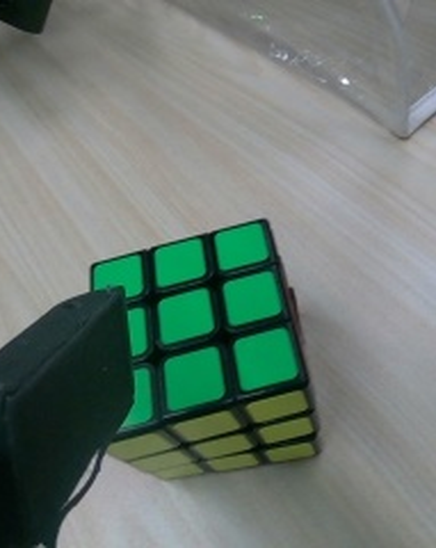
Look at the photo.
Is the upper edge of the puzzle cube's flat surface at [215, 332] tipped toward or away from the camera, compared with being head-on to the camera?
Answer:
away
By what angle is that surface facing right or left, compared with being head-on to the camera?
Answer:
18 degrees left
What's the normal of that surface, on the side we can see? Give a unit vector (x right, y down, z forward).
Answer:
(-0.27, -0.53, -0.80)
